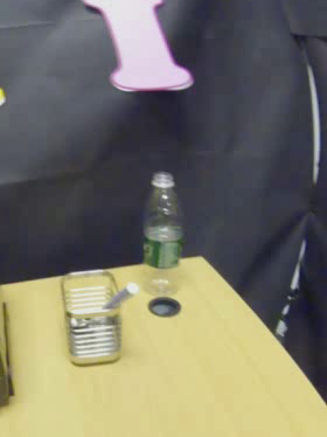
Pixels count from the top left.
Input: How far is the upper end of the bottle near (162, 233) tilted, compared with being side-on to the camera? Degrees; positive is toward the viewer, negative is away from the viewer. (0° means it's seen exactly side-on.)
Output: 16
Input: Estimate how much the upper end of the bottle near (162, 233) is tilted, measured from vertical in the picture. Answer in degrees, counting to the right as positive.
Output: 2
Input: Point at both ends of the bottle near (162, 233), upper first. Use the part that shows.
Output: (163, 172) and (158, 295)
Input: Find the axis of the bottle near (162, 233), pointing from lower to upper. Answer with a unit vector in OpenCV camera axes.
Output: [0.05, -0.97, -0.22]
